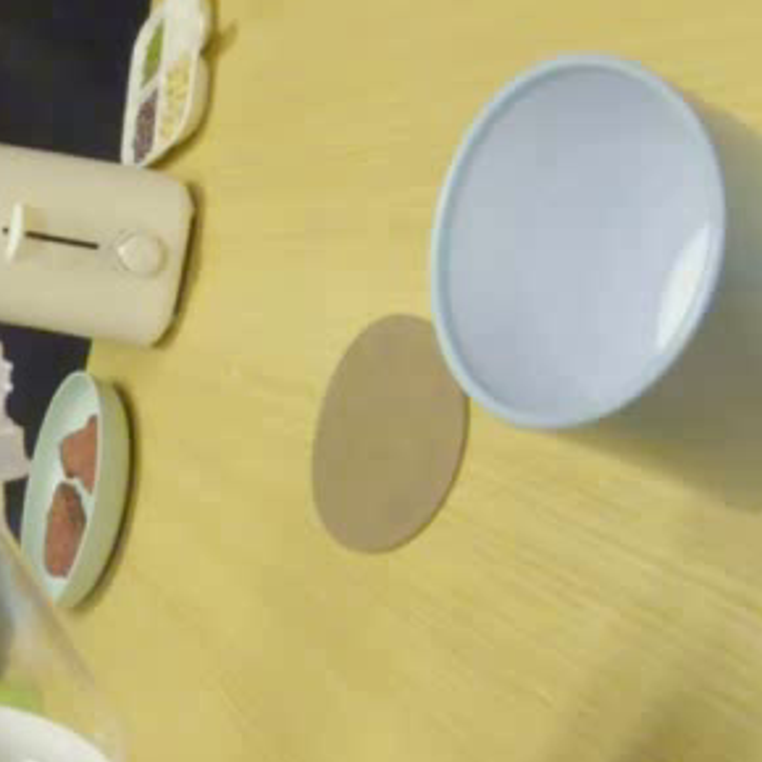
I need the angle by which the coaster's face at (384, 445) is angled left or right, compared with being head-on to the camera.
left by 53 degrees
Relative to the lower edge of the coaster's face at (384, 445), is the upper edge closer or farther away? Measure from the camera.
farther away
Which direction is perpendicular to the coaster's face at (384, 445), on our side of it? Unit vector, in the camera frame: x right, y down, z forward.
x=-0.79, y=-0.23, z=-0.57
